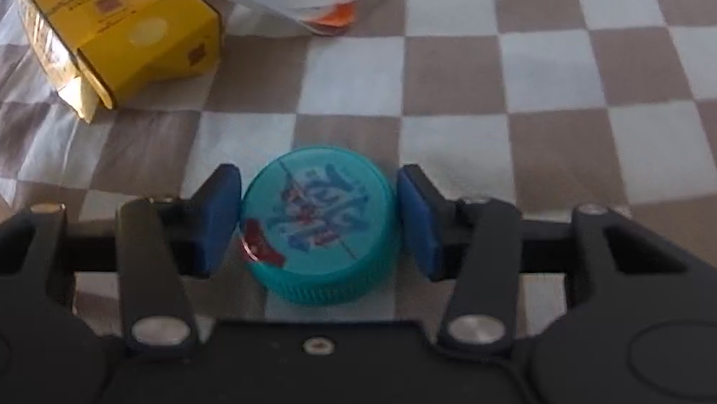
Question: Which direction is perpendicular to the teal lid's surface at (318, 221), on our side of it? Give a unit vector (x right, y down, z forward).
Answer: x=-0.07, y=-0.49, z=-0.87

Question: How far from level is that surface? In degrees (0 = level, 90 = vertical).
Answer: 3 deg

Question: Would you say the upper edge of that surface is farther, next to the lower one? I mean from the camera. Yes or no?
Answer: Yes

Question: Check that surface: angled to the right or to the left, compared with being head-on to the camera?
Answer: Left

